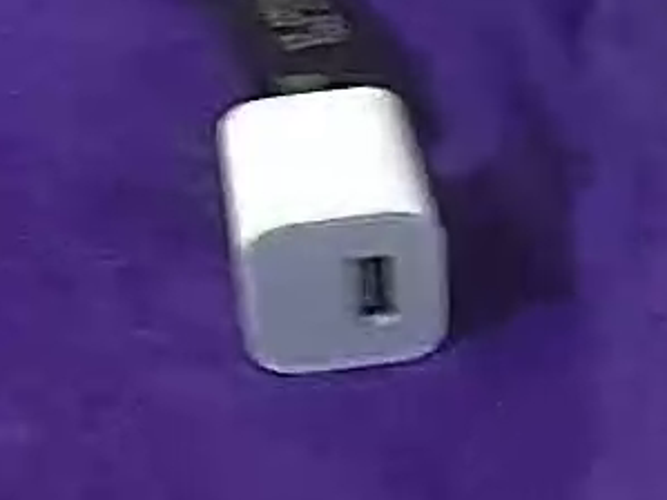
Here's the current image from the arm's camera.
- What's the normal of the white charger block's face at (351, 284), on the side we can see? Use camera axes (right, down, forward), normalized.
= x=0.12, y=0.60, z=-0.79
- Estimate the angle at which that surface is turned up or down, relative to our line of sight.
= down by 39 degrees
